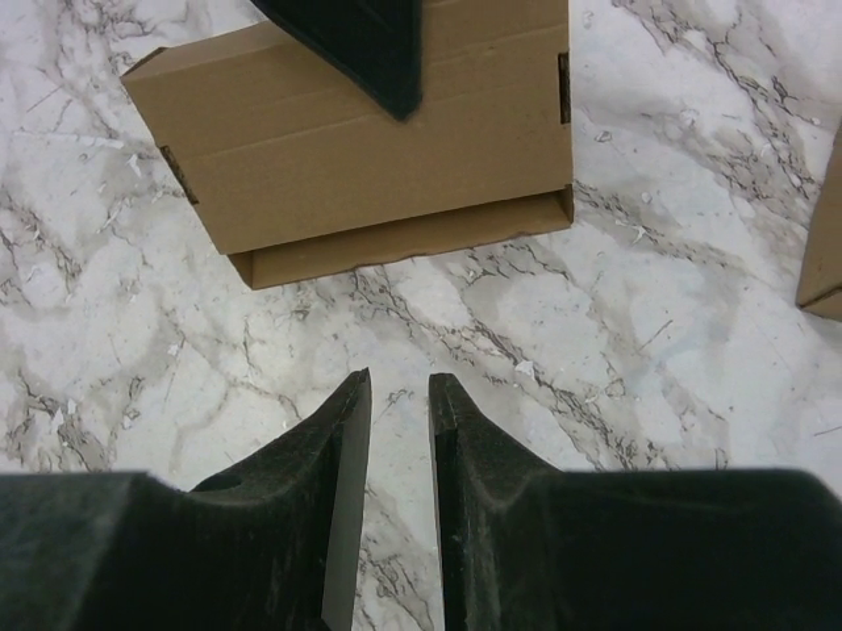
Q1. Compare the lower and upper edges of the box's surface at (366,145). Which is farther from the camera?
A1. the lower edge

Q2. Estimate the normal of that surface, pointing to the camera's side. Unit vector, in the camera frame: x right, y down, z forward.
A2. [0.03, 0.68, -0.73]

